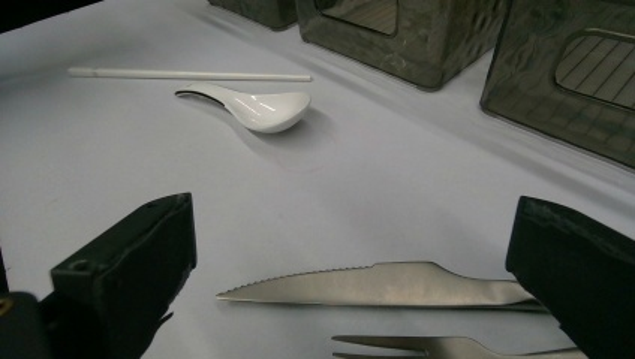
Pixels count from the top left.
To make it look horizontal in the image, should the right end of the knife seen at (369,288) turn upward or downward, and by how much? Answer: turn it downward by 1°
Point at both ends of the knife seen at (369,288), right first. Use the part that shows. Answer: (541,286) and (218,290)
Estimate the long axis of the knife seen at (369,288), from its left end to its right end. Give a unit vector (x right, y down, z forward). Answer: [0.99, -0.06, -0.14]
